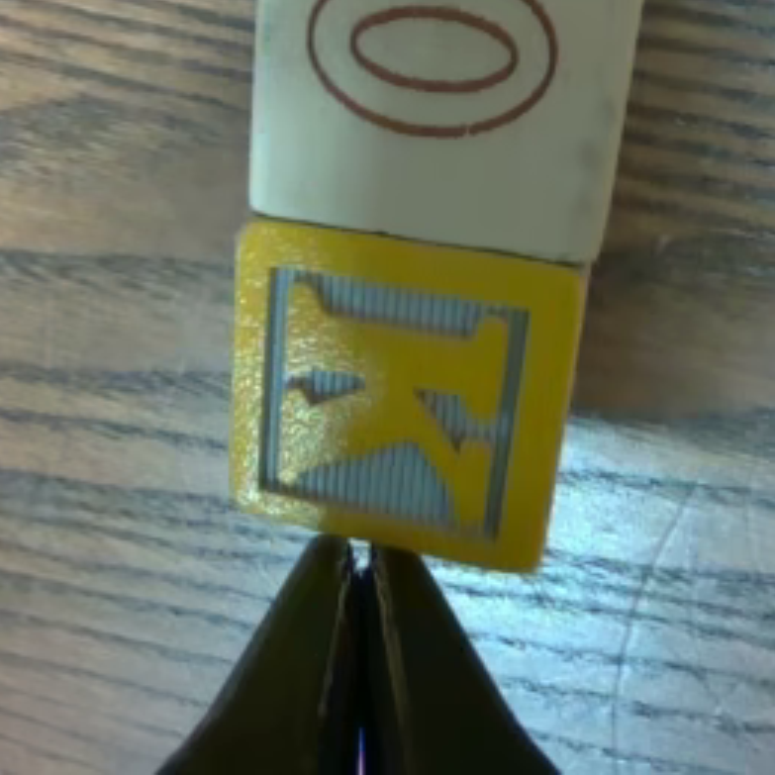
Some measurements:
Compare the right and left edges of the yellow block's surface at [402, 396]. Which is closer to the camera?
Right
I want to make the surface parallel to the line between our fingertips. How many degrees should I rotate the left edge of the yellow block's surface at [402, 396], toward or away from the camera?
Turn it toward the camera by 13°
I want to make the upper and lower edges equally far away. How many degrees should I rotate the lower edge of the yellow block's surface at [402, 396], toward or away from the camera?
Turn it toward the camera by 26°
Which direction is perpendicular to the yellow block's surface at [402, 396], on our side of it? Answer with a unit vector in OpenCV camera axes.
(-0.20, 0.42, -0.88)
